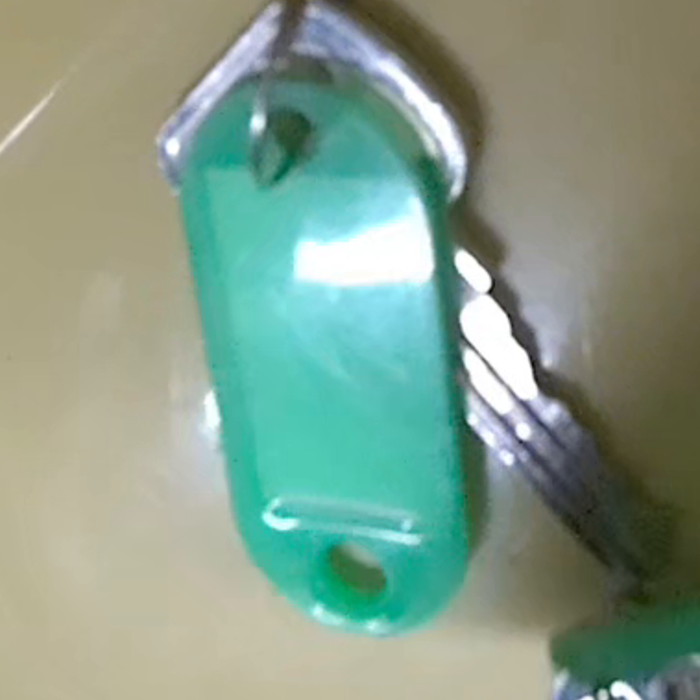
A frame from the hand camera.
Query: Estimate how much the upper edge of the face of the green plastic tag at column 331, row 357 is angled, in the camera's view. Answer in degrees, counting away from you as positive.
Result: -31
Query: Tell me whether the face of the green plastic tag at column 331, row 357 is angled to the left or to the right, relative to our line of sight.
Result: Left.
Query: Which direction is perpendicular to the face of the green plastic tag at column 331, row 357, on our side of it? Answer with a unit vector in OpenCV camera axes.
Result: x=-0.37, y=0.47, z=-0.80
